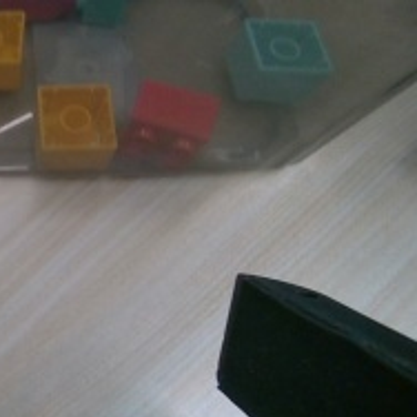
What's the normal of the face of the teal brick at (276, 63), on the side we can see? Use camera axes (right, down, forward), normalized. x=0.16, y=0.93, z=-0.32
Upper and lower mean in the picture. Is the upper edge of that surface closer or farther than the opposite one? closer
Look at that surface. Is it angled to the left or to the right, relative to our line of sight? right
